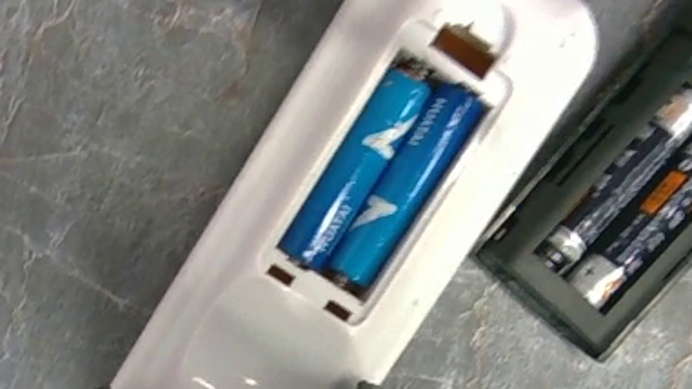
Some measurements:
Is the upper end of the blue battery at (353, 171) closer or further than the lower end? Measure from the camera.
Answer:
Further
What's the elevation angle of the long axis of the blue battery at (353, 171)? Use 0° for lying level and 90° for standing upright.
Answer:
2 degrees
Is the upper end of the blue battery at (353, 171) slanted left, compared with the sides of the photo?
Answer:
No
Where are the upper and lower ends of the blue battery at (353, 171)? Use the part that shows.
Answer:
(413, 74) and (296, 262)
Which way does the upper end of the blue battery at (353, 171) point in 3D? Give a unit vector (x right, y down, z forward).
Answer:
(0.52, -0.84, 0.14)
